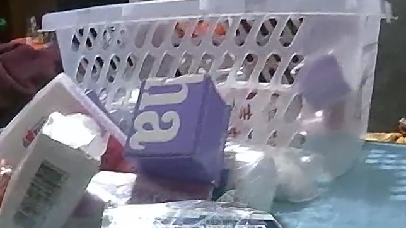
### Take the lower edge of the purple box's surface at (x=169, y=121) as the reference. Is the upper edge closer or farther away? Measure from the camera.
farther away

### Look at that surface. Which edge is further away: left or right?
the left edge

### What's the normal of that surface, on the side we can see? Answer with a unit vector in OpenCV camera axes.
x=-0.26, y=-0.52, z=-0.81

